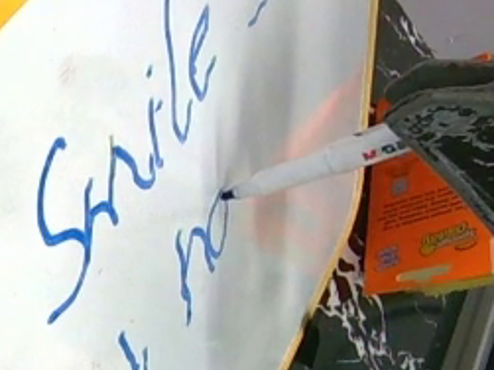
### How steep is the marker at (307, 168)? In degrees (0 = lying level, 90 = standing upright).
86°

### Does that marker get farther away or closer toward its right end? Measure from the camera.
closer

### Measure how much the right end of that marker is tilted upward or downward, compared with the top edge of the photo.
upward by 19°

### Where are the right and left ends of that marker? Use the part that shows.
(403, 135) and (222, 198)

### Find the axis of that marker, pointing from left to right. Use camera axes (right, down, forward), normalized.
x=0.83, y=-0.29, z=-0.48

